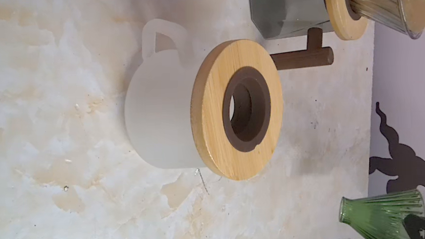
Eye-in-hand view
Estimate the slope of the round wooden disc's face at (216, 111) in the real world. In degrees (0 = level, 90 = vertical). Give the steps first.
Normal (right, down, forward): (0.74, 0.08, -0.67)
Up: (0.74, 0.08, -0.67)
Result: 0°.
